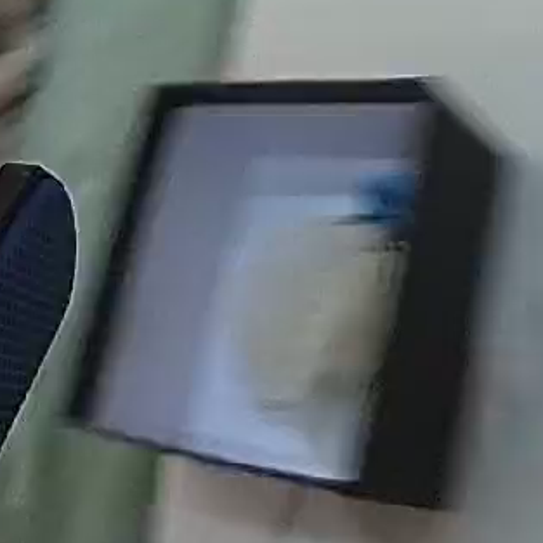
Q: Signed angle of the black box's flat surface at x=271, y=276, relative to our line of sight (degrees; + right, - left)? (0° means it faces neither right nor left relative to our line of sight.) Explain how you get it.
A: Normal (right, down, forward): x=-0.50, y=-0.27, z=-0.82
Result: -31
